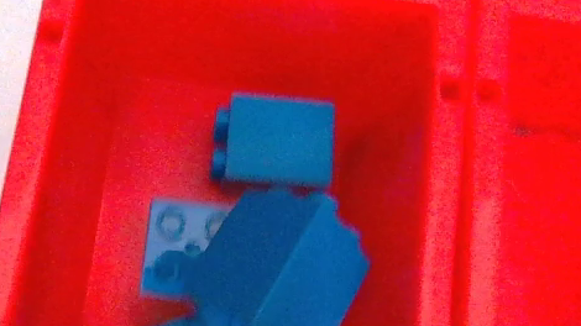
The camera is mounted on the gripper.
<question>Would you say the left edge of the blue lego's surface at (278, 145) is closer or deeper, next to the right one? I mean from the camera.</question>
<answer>closer</answer>
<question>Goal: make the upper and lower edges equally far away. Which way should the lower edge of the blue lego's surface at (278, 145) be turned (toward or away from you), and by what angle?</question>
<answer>turn it away from me by 17°</answer>
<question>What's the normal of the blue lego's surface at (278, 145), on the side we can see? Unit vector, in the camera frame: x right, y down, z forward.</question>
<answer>(0.17, -0.25, -0.95)</answer>
